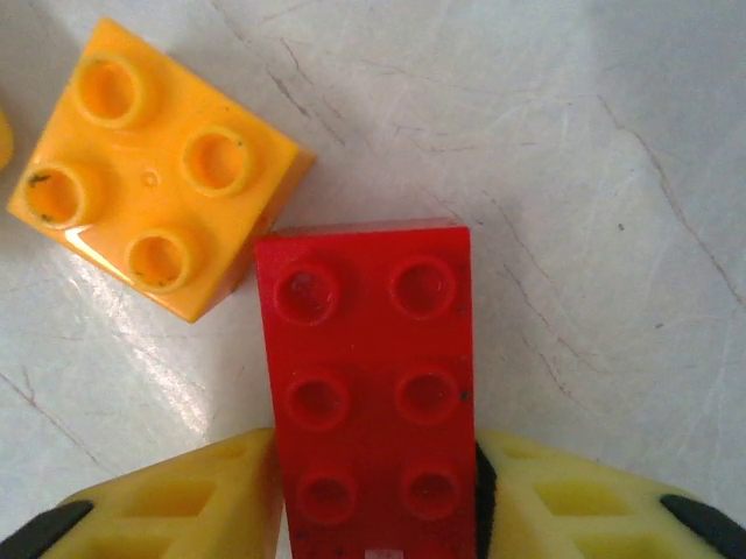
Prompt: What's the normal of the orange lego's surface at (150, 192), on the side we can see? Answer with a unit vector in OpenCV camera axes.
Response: (-0.01, 0.18, -0.98)

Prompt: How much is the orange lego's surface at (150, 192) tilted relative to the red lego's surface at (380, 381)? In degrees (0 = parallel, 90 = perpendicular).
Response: 2°

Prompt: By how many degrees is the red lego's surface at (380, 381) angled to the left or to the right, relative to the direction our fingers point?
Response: 1° to the right

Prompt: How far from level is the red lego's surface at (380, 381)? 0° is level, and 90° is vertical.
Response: 0°

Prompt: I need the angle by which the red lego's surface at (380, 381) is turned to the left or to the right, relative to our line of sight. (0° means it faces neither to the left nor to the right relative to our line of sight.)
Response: 2° to the right

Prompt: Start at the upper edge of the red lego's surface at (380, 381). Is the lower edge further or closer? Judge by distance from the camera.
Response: further

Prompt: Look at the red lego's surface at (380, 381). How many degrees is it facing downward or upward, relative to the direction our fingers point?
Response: 14° upward

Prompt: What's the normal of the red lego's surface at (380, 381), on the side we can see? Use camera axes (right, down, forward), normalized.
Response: (0.01, 0.20, -0.98)

